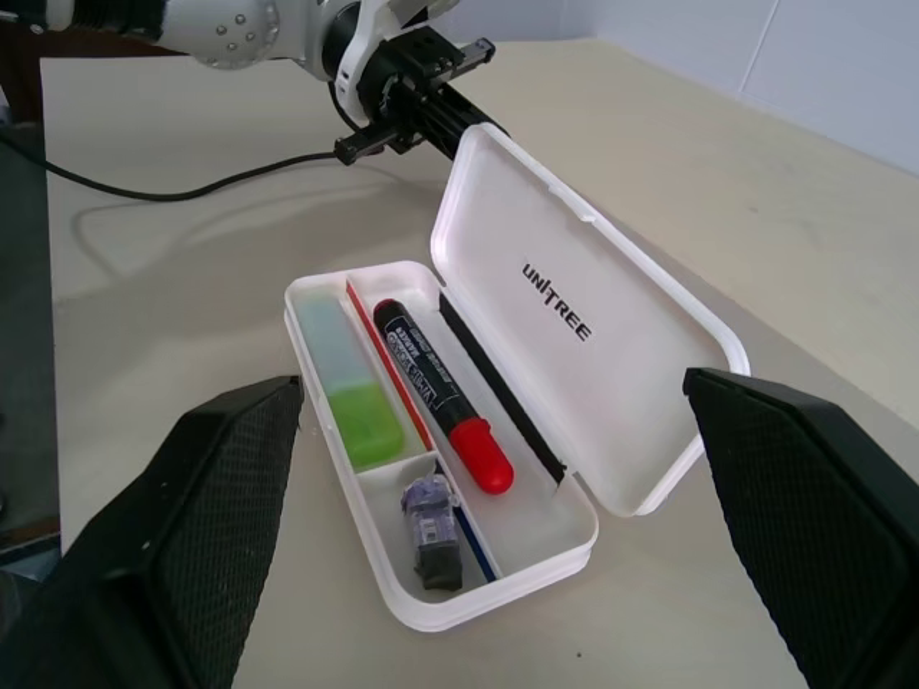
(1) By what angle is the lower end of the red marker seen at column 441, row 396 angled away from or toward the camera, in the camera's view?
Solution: toward the camera by 36°
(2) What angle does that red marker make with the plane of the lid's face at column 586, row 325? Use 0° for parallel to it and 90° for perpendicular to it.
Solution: 5°
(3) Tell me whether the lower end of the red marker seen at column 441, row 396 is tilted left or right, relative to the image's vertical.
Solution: right
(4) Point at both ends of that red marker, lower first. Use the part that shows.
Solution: column 505, row 490 and column 379, row 303
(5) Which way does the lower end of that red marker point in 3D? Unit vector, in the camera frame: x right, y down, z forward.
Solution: [0.48, 0.63, -0.61]
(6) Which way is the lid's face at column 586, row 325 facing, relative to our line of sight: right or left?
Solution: left
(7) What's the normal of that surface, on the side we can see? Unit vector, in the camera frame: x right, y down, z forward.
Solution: [-0.87, 0.06, -0.48]
